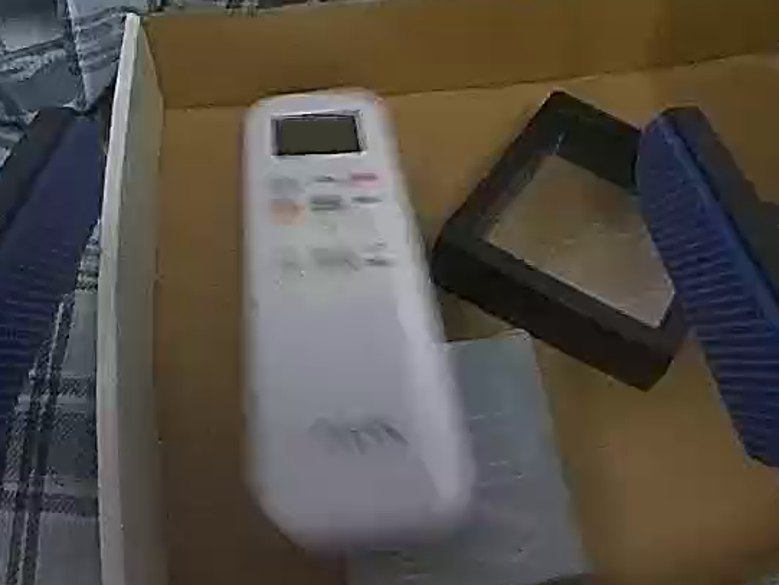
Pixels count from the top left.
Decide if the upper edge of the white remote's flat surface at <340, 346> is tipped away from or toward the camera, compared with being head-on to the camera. Away from the camera
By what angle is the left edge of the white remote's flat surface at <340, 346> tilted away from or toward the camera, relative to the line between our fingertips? 4 degrees away from the camera
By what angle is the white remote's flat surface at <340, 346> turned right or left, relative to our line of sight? 6 degrees left
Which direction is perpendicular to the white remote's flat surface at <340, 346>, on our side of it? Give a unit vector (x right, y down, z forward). [-0.05, -0.57, -0.82]
